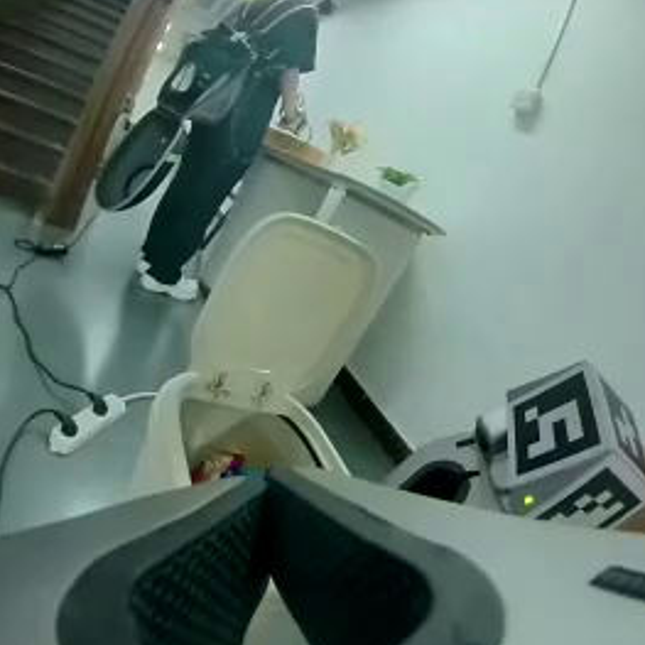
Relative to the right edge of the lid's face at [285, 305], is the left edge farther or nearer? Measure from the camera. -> nearer
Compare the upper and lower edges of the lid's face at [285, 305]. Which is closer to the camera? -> the upper edge
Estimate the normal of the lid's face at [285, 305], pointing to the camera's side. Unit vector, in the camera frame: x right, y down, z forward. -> x=0.40, y=0.58, z=-0.71
